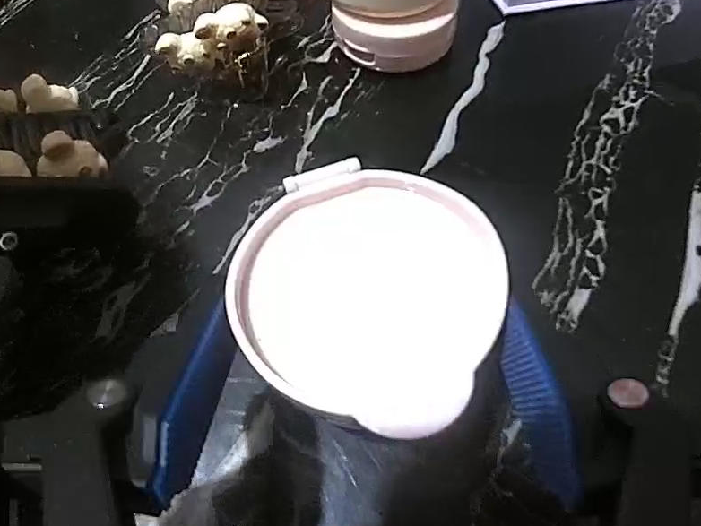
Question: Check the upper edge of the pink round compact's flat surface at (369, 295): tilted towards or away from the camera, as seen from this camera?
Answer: away

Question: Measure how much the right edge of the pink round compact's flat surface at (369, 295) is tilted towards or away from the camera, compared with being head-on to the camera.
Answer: 2 degrees towards

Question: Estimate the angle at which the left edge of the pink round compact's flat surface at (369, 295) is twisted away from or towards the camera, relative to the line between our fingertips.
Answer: 3 degrees away

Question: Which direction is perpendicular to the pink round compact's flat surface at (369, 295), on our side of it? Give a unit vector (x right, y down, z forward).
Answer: [-0.07, -0.48, -0.87]

